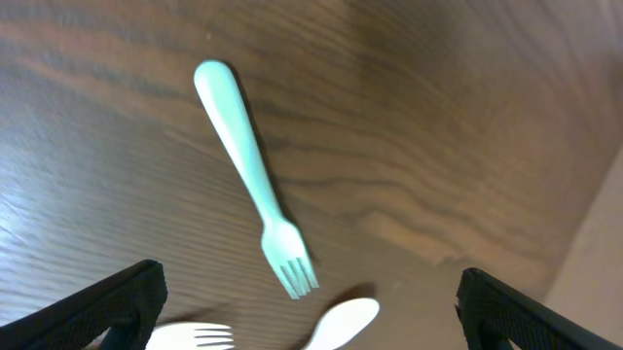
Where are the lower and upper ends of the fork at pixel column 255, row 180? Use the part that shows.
column 304, row 295 and column 206, row 61

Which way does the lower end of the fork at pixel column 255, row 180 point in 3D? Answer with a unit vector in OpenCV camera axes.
x=0.32, y=0.90, z=0.31

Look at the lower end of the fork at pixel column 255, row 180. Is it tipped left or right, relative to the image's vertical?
Right.

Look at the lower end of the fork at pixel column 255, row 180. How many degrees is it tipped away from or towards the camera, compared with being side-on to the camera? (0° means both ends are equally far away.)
18° away from the camera.

